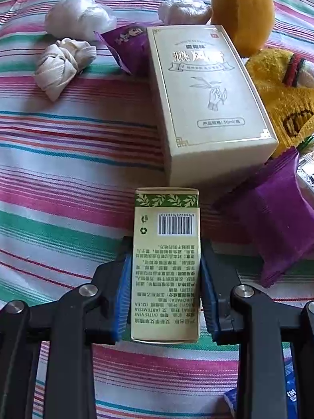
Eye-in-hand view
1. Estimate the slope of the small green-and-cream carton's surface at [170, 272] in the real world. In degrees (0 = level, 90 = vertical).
3°
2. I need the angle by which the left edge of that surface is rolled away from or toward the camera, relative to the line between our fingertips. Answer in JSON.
{"direction": "none", "degrees": 0}
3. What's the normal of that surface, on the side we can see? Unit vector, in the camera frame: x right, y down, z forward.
x=-0.03, y=-0.30, z=-0.95
